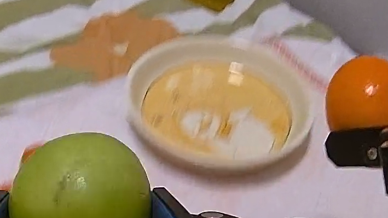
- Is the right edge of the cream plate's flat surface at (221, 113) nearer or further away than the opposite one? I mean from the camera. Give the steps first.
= Normal (right, down, forward): (0.08, -0.74, -0.67)
Result: further away
